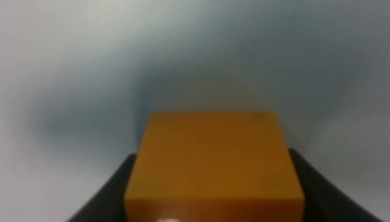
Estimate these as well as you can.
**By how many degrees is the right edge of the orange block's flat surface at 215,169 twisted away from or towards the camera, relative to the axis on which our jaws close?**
1 deg towards the camera

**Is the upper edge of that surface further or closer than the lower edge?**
further

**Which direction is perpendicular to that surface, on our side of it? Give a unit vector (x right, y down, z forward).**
x=-0.02, y=-0.82, z=-0.57

